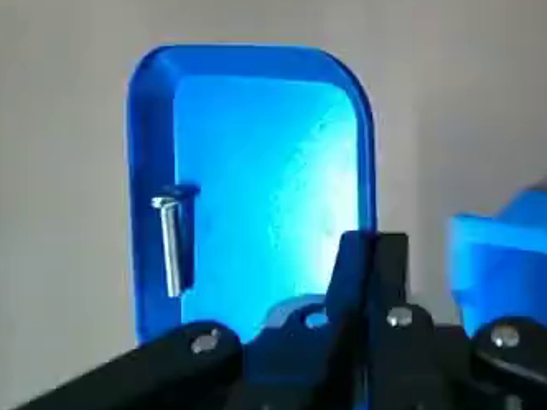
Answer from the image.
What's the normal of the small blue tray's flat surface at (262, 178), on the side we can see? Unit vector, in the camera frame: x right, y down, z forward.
x=-0.53, y=0.29, z=-0.80

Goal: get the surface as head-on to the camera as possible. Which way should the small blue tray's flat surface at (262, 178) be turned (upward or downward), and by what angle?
Turn it 17 degrees up.

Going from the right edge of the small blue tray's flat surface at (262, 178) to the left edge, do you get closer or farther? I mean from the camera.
Farther.

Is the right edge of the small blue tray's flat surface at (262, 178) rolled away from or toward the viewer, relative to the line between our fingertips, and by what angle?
20 degrees toward.

